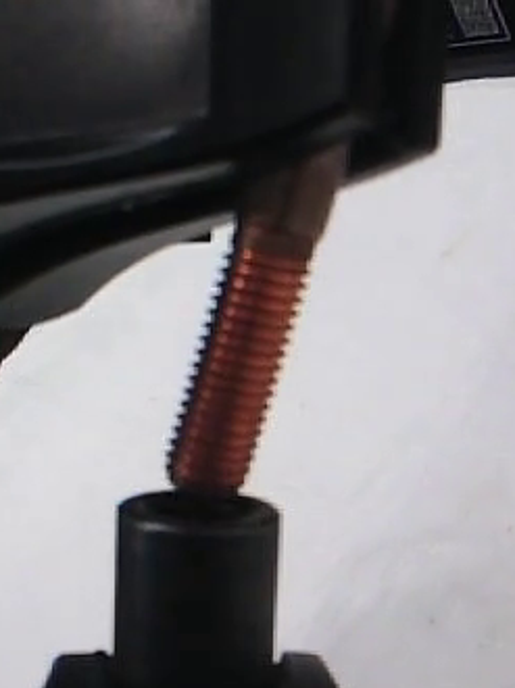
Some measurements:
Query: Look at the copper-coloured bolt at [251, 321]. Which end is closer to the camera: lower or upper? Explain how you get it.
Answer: Ends: lower [201, 495]; upper [305, 136]
Axis, upper to lower (right, down, forward): x=-0.27, y=0.95, z=0.18
Result: Upper
